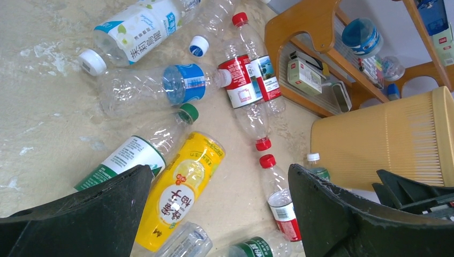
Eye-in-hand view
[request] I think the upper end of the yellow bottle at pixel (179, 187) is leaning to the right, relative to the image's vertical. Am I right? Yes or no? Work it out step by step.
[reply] Ends: upper (212, 138); lower (141, 245)
Result: Yes
